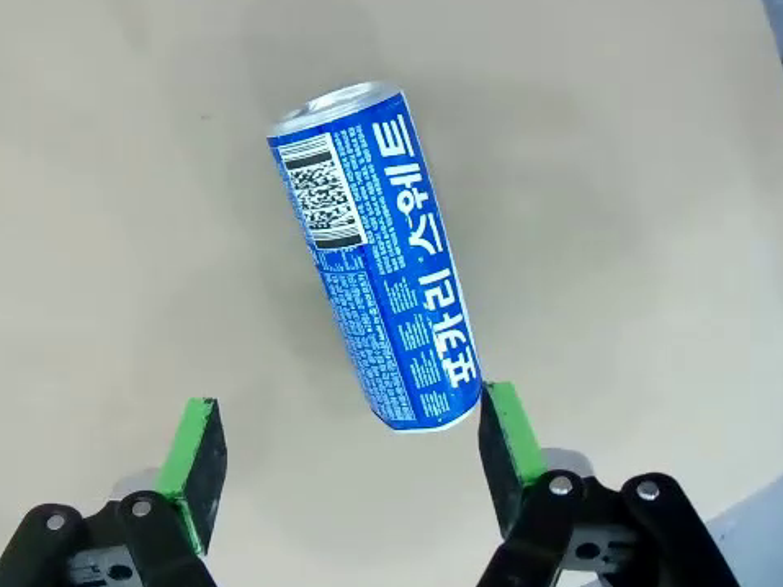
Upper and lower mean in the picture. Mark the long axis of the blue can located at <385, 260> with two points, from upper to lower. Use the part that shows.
<328, 93> and <439, 429>

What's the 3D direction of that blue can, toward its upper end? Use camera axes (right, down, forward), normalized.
x=-0.29, y=-0.87, z=-0.41

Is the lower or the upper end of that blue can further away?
the lower end

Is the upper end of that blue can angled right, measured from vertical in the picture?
no

